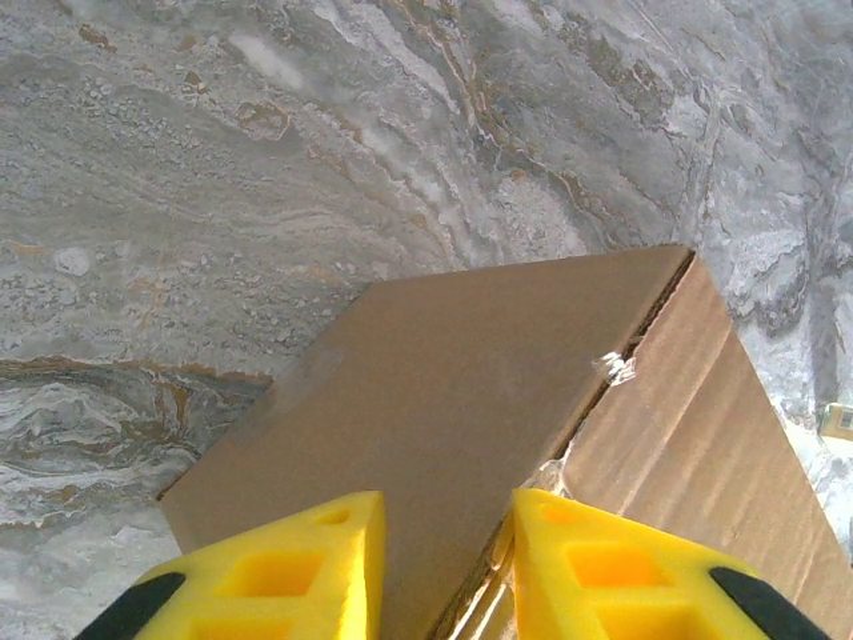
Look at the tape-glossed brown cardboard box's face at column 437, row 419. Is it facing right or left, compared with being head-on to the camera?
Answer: left
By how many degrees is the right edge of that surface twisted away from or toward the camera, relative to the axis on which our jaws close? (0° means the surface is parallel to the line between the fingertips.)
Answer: 34 deg toward the camera
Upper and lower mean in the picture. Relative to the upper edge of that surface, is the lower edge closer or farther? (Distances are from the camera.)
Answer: closer
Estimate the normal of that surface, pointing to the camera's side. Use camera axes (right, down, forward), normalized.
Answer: (-0.57, -0.74, -0.36)
